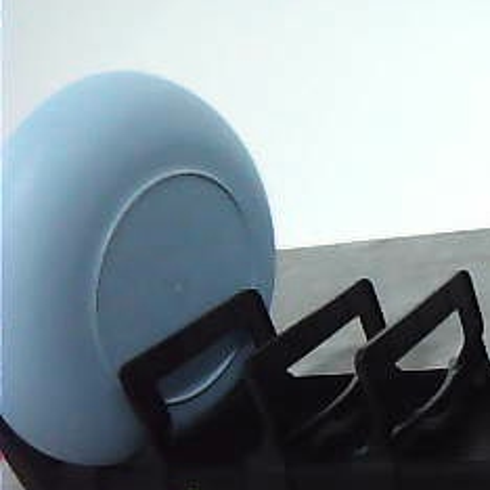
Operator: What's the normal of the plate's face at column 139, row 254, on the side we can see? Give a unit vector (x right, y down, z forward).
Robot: x=0.81, y=0.21, z=-0.54
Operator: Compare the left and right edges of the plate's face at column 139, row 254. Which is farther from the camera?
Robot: Right
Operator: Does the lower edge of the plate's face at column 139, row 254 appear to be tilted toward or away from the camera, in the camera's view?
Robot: Away
